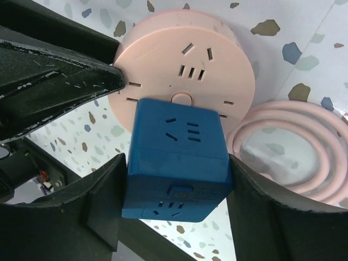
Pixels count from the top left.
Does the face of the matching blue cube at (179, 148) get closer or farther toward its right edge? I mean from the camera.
farther
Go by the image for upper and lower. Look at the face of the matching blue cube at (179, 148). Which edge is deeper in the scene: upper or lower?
upper
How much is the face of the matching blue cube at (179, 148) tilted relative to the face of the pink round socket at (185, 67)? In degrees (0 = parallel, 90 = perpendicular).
88 degrees
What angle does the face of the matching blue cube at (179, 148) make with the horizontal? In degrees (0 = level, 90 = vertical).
82 degrees
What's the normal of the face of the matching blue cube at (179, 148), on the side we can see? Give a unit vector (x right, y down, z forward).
x=0.22, y=-0.66, z=-0.72
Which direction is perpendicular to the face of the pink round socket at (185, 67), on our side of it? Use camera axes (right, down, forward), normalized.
x=0.03, y=0.72, z=-0.69
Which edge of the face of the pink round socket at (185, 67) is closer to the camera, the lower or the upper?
upper
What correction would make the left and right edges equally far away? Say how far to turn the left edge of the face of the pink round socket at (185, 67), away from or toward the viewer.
turn it away from the viewer by 5 degrees
